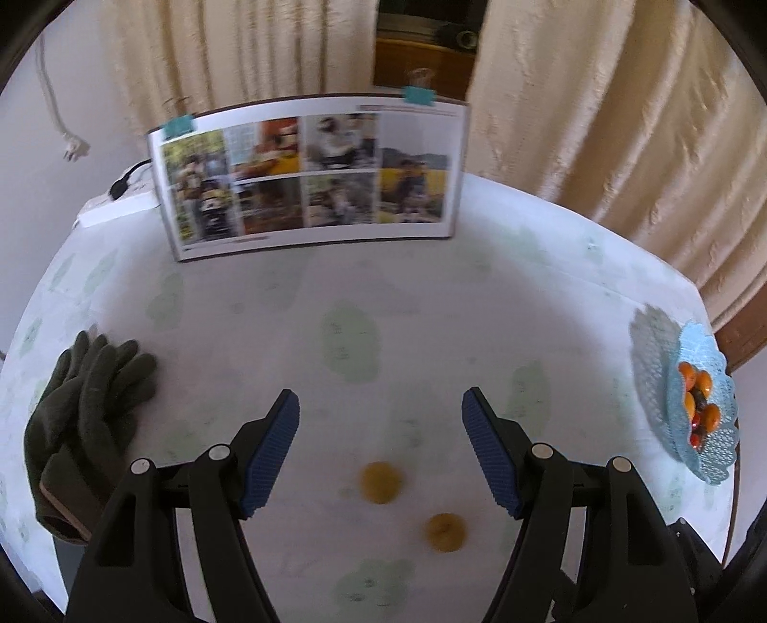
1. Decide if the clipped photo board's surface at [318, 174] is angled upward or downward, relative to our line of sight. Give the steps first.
Normal (right, down, forward): (0.19, 0.63, -0.75)
Result: Downward
